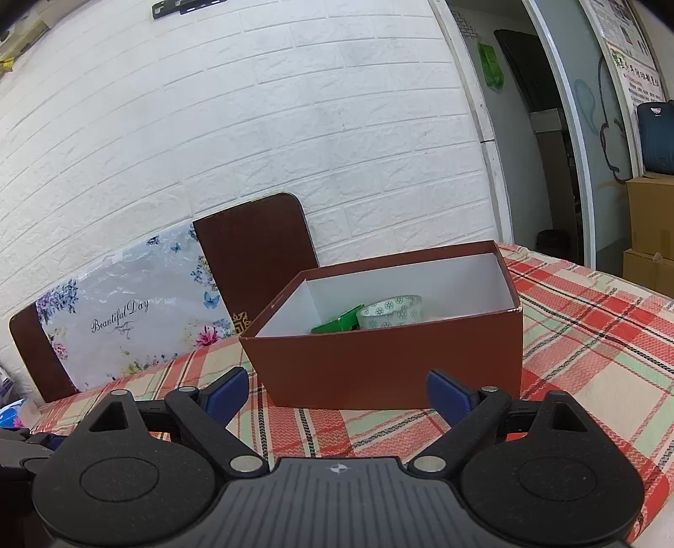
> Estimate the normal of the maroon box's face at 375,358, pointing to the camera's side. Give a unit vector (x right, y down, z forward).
x=-0.30, y=0.42, z=-0.85
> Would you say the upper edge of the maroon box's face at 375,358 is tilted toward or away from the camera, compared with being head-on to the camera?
Toward.
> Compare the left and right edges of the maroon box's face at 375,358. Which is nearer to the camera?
The right edge.
